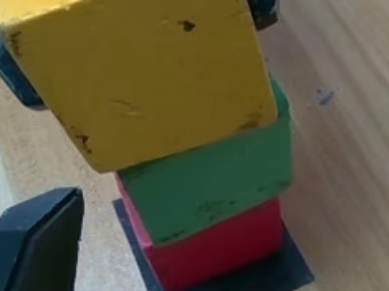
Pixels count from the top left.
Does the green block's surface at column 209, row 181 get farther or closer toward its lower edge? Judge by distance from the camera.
farther
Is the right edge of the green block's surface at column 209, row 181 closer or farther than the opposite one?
farther
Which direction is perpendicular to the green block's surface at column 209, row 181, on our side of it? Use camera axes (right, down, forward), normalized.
x=0.31, y=0.75, z=-0.58
